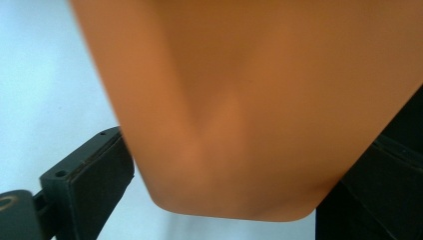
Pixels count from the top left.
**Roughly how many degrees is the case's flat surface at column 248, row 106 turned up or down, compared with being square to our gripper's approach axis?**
Down by 28°.

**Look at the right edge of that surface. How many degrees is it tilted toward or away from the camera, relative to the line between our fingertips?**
Toward the camera by 3°.

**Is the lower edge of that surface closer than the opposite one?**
Nope.

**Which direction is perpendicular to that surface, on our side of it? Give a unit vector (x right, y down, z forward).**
(-0.06, 0.71, -0.70)

